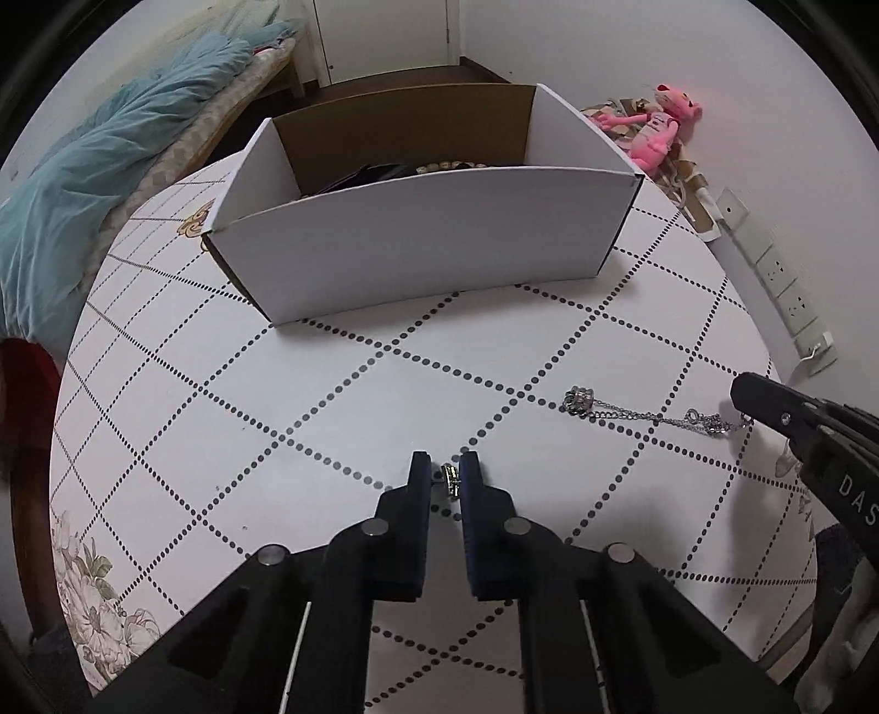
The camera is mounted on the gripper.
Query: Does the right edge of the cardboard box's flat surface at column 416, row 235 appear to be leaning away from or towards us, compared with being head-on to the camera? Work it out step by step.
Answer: Normal (right, down, forward): x=0.17, y=0.89, z=-0.43
Result: away
